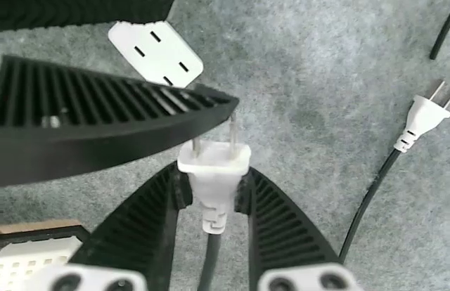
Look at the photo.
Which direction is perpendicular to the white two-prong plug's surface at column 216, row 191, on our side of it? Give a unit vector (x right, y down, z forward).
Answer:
[-0.05, 0.62, -0.78]
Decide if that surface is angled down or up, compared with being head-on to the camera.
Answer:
down
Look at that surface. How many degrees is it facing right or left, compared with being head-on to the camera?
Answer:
6 degrees left
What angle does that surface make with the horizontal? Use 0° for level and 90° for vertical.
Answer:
17 degrees
